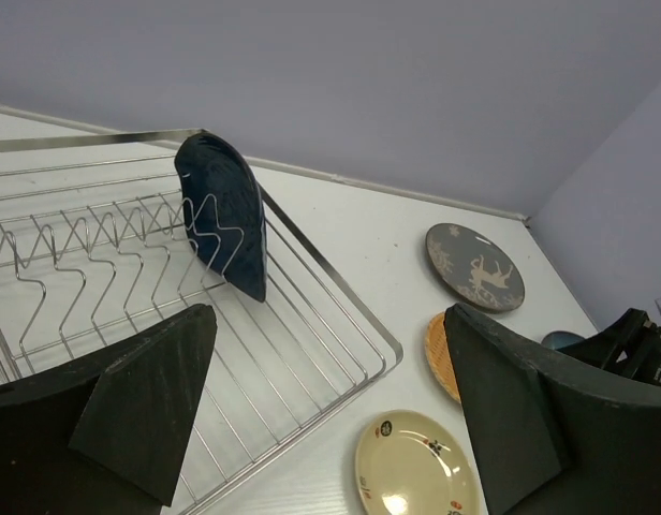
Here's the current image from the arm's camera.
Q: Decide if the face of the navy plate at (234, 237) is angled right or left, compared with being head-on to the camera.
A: left
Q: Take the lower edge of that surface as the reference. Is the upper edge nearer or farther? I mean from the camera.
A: nearer
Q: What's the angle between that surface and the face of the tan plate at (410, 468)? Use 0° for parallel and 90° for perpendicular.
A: 80°
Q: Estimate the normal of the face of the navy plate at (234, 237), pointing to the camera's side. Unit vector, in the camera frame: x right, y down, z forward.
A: [-0.64, 0.13, -0.75]
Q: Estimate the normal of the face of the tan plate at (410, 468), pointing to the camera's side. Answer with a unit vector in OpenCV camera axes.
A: [0.37, -0.66, -0.66]
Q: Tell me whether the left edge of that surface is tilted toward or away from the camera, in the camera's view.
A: toward
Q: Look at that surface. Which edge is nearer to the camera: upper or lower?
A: lower
